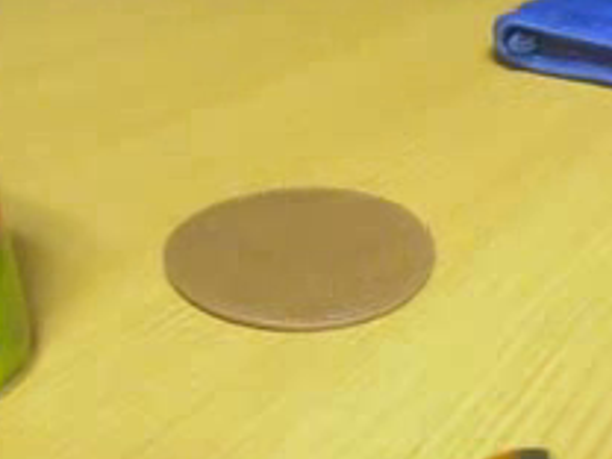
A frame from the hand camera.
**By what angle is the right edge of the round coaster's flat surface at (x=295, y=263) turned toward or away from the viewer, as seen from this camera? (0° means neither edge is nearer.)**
toward by 5°

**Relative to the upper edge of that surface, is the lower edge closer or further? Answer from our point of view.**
closer

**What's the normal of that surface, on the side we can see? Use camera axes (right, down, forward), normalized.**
[-0.03, -0.86, -0.51]

